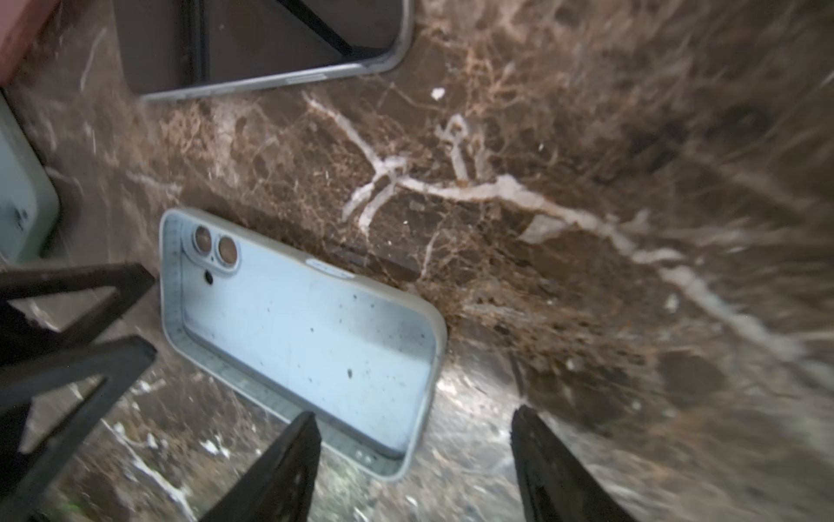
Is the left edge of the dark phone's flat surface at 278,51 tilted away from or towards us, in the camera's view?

away

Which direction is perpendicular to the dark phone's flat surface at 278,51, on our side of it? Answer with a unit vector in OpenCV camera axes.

(-0.34, 0.14, -0.93)

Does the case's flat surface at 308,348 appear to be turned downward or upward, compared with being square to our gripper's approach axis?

up

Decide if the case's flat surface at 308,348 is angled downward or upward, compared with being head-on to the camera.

down

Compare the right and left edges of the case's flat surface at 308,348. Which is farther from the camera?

left

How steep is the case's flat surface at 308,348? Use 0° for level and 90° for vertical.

1°

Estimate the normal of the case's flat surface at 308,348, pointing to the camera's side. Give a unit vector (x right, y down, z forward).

(-0.35, 0.18, -0.92)

